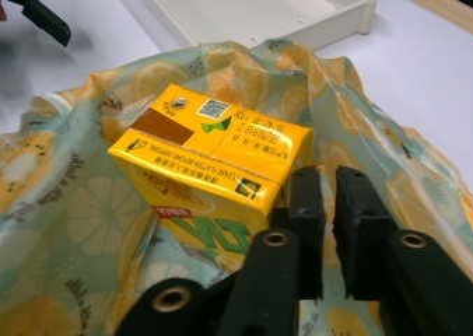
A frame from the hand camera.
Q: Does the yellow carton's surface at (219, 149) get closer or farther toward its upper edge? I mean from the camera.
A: farther
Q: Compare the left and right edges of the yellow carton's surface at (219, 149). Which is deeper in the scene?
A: the left edge
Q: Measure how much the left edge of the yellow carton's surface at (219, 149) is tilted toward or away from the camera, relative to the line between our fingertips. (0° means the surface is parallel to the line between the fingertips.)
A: 0°
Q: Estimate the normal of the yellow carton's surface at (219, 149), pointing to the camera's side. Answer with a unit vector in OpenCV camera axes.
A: x=-0.15, y=-0.55, z=-0.82
